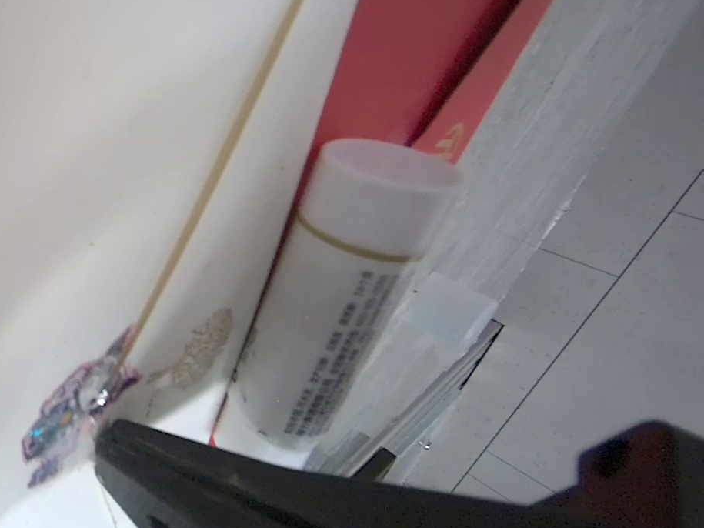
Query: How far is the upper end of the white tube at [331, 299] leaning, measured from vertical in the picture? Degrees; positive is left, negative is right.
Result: -25
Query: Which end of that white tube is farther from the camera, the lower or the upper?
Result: The lower end
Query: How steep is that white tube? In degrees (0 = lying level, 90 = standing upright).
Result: 0°
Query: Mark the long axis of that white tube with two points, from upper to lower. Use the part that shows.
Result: [402, 145] and [266, 442]
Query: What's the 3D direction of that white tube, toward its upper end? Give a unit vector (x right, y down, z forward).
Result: (0.33, -0.82, -0.46)
